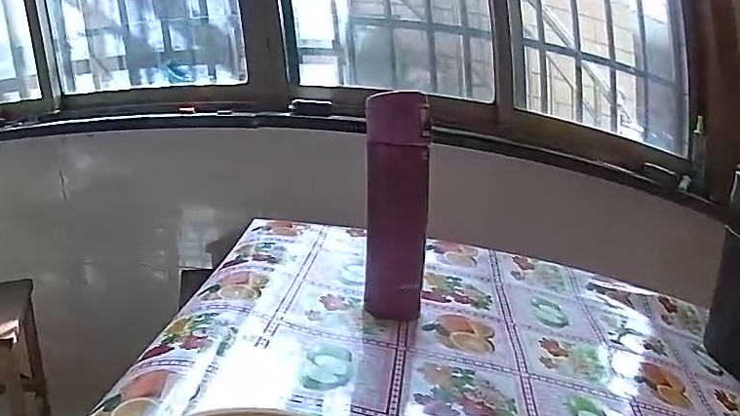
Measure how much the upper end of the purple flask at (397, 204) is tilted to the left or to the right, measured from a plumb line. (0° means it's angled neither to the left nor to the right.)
To the left by 2°
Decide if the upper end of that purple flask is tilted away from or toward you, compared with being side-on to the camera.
Toward me
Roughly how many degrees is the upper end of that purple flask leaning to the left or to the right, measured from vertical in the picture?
To the right by 1°
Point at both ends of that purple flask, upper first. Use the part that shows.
(395, 89) and (390, 319)
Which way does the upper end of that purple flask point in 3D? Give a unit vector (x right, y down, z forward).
(0.06, -0.98, -0.21)
